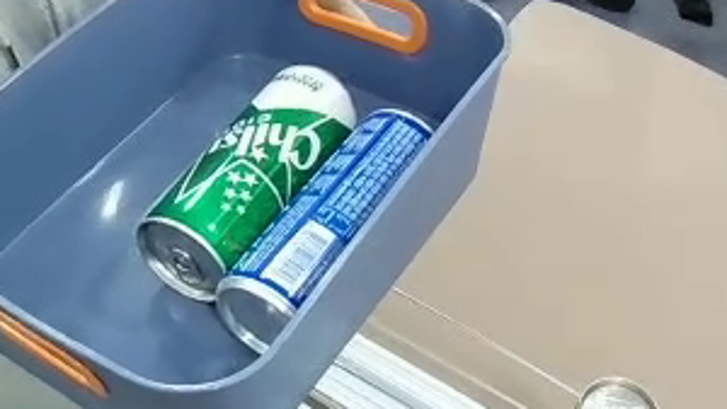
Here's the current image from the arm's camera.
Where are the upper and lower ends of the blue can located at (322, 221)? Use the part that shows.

(414, 112) and (230, 331)

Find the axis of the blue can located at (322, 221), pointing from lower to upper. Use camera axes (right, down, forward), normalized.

x=0.51, y=-0.62, z=0.60

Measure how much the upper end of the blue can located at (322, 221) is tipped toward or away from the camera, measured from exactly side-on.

Away by 35°.

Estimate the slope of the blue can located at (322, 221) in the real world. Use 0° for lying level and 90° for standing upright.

0°.

